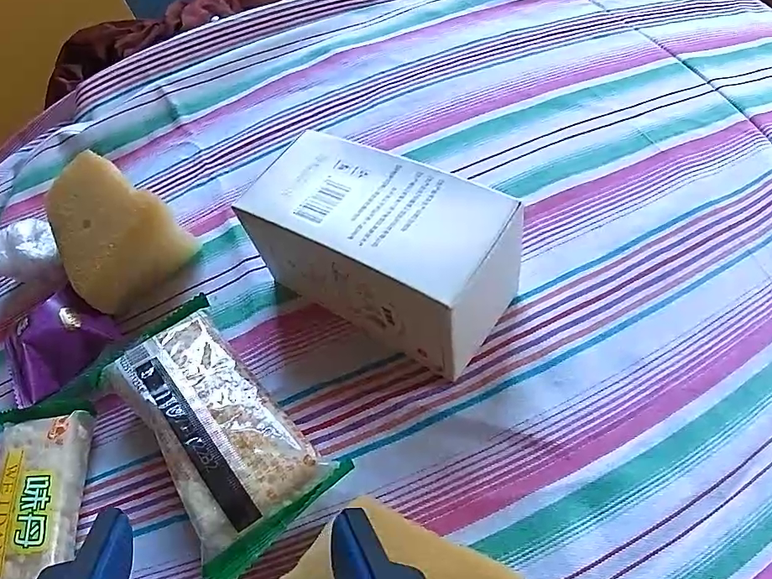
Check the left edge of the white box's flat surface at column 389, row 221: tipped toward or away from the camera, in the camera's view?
away from the camera

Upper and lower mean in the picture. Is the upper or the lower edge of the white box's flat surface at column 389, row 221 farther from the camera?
the upper edge

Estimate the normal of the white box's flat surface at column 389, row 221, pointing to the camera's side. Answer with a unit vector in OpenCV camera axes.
[-0.15, -0.58, -0.80]

